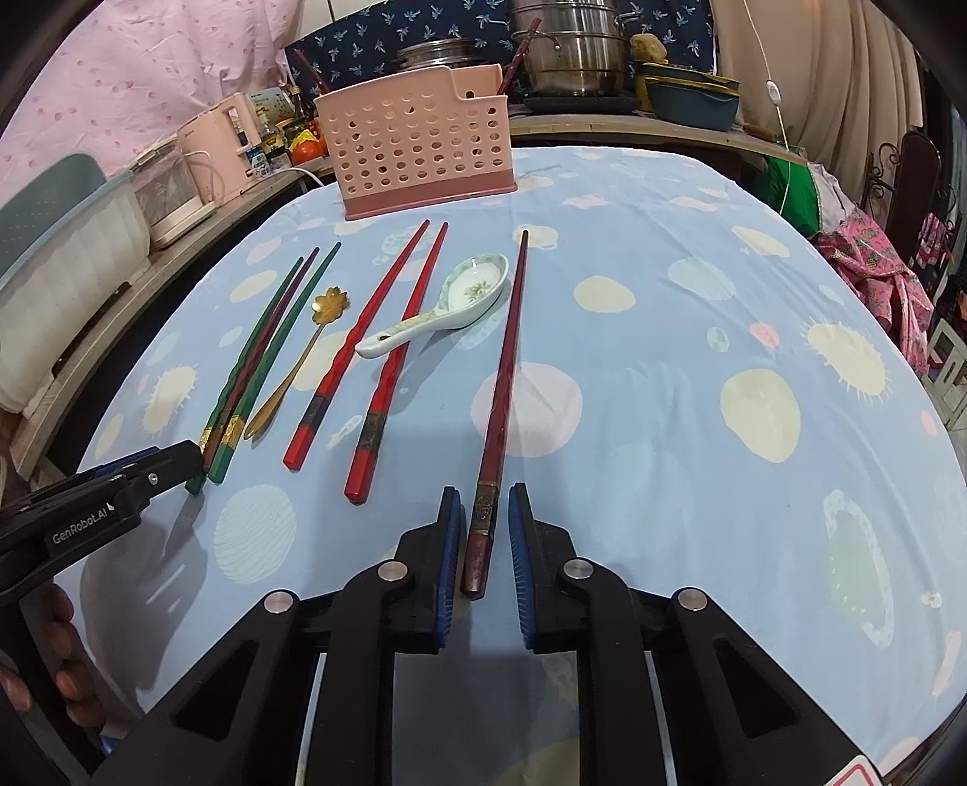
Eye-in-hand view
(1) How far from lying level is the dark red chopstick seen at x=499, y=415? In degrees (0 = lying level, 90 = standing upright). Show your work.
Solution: Ends: upper x=526, y=230; lower x=470, y=599
Axis, lower to upper (right, down, forward): [0.15, -0.75, 0.65]
Up: [-0.14, -0.66, -0.74]
Result: 0°
